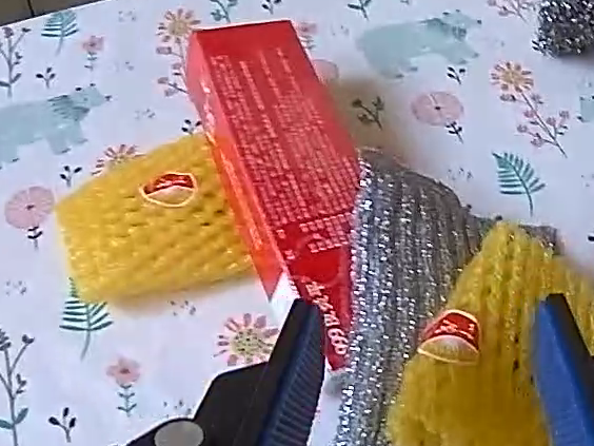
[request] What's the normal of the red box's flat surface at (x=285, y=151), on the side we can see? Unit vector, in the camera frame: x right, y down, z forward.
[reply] [0.09, -0.53, -0.84]
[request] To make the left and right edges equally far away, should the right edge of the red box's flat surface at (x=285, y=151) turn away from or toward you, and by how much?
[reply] turn it 6 deg toward me
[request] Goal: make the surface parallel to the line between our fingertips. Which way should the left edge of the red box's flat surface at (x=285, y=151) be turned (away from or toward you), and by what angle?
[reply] turn it 14 deg away from me
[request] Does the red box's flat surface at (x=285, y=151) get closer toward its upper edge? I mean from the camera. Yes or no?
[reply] no
